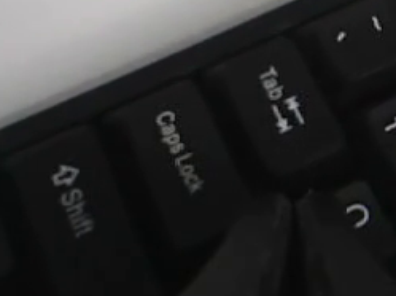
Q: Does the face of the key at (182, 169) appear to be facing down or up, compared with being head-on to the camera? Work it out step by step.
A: Normal (right, down, forward): x=-0.10, y=-0.32, z=-0.94
Result: up
